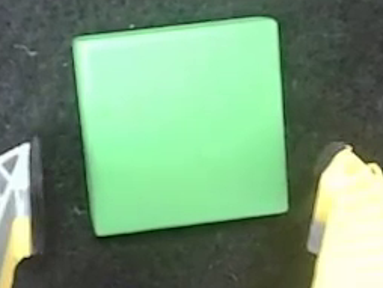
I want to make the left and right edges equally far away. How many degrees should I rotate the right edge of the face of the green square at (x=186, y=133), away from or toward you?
Turn it toward me by 11 degrees

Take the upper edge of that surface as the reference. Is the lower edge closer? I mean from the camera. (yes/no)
No

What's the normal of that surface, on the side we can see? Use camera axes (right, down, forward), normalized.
x=0.19, y=0.24, z=-0.95

